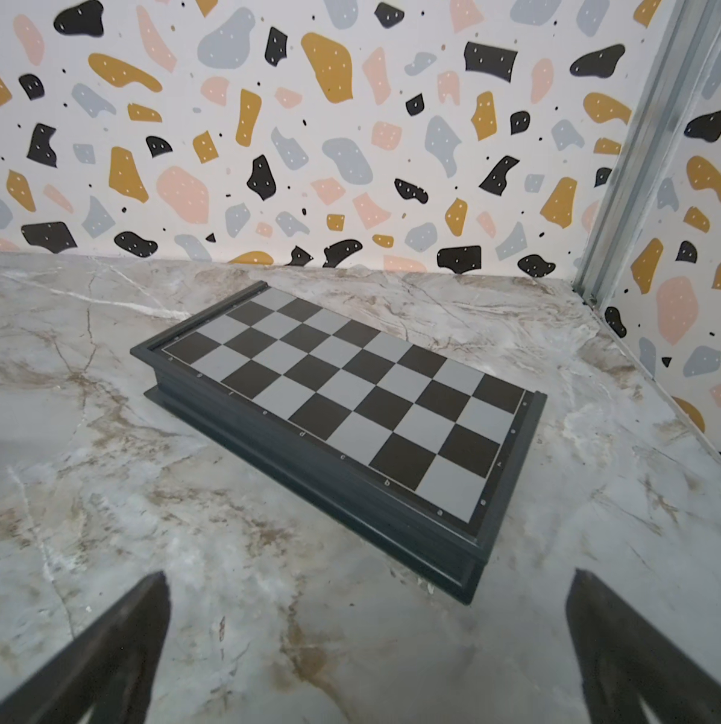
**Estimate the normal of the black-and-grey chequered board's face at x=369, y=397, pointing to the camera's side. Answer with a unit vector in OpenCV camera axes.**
[0.05, -0.80, -0.59]

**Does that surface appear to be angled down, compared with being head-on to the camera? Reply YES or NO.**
NO

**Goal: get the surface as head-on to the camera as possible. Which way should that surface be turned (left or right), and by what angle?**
Turn it left by 5 degrees

